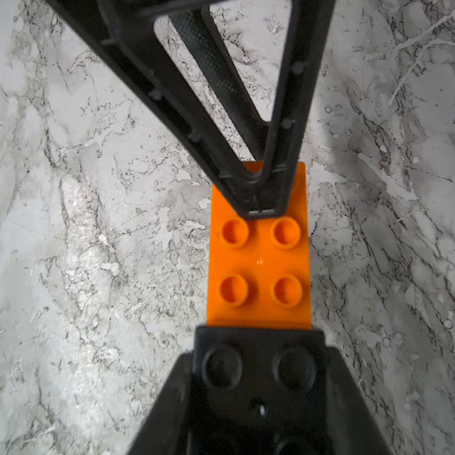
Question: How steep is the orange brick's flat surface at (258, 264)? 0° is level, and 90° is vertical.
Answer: 3°

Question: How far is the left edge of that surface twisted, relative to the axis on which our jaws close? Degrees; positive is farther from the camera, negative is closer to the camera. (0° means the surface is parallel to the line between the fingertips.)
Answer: 3

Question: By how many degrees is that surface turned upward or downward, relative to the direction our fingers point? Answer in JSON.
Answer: {"direction": "up", "degrees": 44}

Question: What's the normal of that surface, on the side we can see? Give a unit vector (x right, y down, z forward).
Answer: x=-0.12, y=-0.17, z=-0.98

